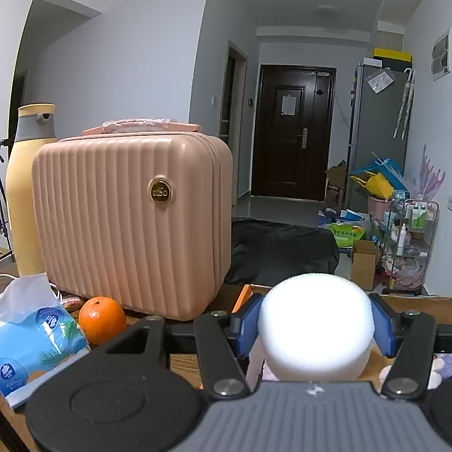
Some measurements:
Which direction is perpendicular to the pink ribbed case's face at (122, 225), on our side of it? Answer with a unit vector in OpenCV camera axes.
[-0.28, 0.28, -0.92]
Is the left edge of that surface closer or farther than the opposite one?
farther
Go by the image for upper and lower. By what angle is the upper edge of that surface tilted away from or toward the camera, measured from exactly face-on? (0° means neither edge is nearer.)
20 degrees toward the camera
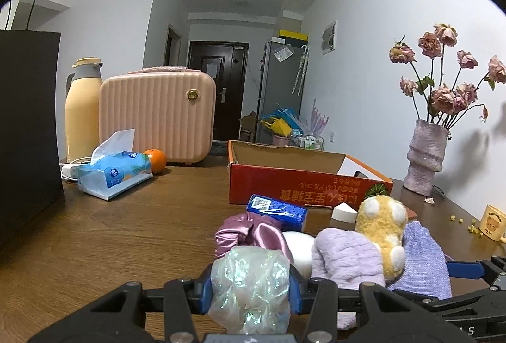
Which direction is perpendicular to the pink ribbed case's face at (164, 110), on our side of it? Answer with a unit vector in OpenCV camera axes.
[0.11, 0.30, -0.95]
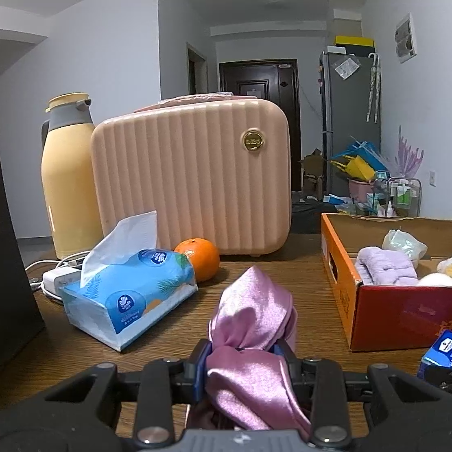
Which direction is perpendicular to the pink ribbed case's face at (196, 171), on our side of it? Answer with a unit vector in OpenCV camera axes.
[-0.16, 0.29, -0.94]
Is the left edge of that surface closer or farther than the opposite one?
farther
